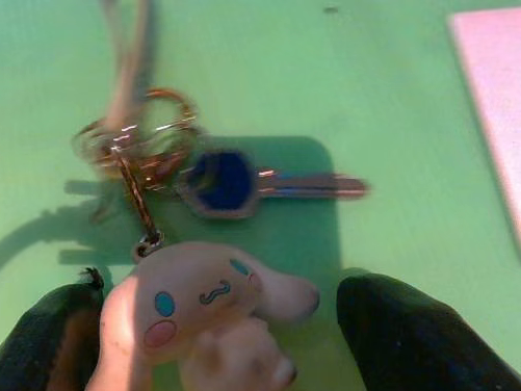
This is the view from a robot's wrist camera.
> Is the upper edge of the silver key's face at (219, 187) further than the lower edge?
Yep
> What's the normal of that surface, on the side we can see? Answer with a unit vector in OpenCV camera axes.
[0.20, -0.41, -0.89]
